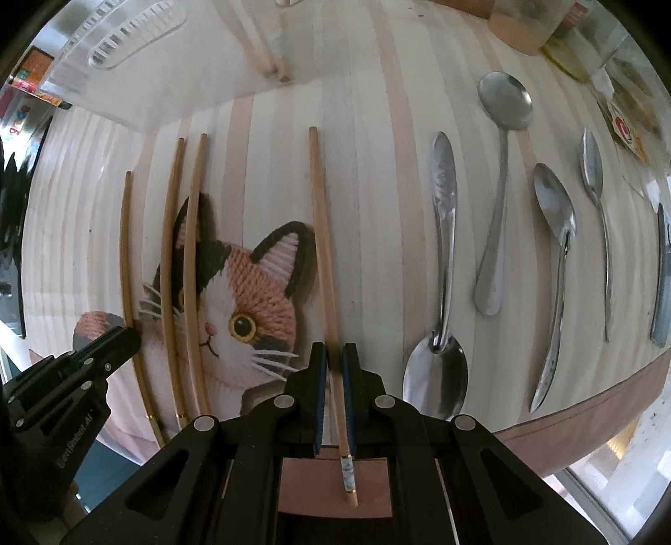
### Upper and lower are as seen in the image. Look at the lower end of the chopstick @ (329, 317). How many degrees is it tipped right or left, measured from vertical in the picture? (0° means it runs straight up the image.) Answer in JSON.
{"direction": "right", "degrees": 6}

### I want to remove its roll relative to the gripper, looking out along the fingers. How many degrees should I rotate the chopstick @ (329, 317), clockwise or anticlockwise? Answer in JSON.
{"turn": "clockwise", "degrees": 6}

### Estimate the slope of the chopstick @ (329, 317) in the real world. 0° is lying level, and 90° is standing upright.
1 degree.

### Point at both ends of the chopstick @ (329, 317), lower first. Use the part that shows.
(350, 506) and (312, 126)

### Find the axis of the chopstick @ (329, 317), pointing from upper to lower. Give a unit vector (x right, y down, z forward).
(0.10, 0.99, -0.04)

